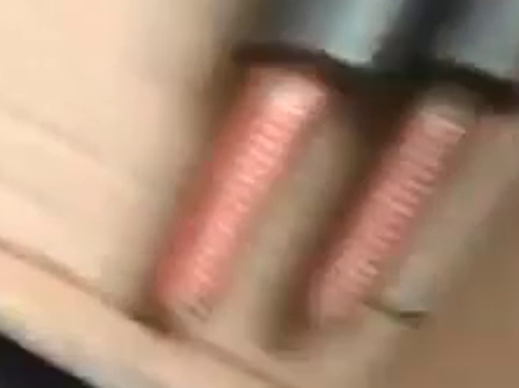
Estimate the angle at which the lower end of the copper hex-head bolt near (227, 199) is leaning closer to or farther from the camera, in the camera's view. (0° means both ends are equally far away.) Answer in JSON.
{"direction": "closer", "degrees": 5}

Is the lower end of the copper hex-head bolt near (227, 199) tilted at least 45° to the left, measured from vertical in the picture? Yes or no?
No

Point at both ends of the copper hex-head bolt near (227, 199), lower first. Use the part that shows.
(163, 324) and (298, 63)

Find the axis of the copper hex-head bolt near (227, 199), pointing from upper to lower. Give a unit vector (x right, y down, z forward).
x=-0.41, y=0.91, z=-0.10

